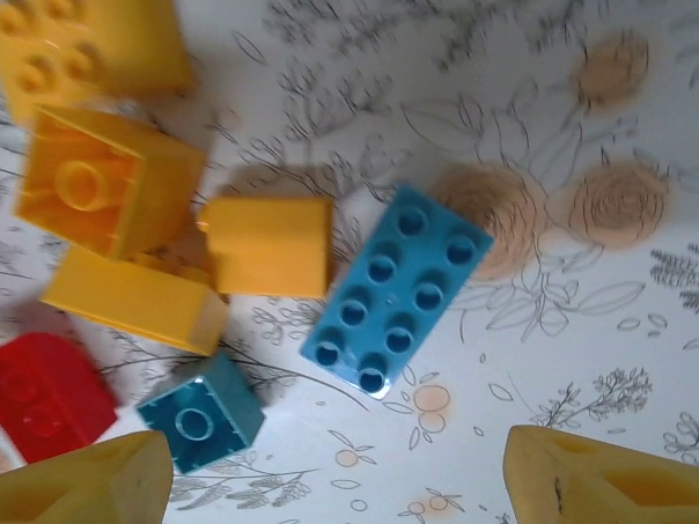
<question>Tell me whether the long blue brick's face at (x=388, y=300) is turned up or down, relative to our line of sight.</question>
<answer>down</answer>
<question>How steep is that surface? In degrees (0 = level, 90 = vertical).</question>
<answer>3°</answer>
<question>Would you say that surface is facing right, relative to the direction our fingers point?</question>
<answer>no</answer>
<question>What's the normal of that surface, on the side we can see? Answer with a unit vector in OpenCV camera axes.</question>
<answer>x=-0.12, y=0.18, z=-0.98</answer>
